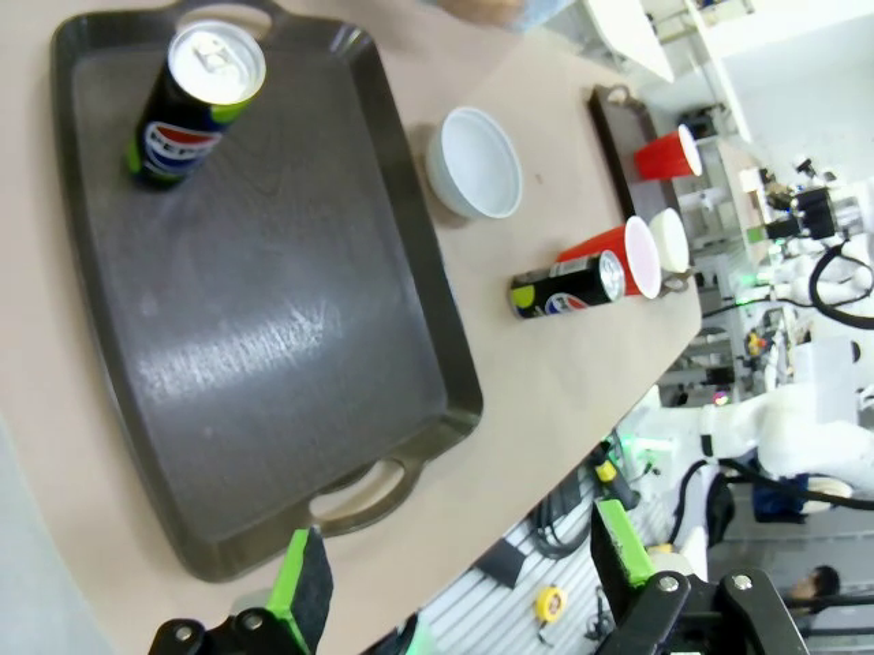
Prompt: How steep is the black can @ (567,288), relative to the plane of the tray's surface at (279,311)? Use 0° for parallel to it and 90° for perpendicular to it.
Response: 89 degrees.

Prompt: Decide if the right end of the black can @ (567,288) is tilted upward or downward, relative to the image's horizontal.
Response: Upward.

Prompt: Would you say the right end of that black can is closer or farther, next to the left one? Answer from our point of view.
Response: Closer.

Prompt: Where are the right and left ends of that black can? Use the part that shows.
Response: (624,275) and (510,300)

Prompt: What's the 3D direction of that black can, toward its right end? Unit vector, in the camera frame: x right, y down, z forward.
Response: (0.68, -0.14, -0.72)

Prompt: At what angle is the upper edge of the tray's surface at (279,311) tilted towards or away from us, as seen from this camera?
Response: Away from us by 10 degrees.

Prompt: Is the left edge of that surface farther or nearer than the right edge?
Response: Nearer.

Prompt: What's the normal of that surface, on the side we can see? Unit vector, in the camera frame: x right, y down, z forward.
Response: (0.70, -0.13, -0.71)

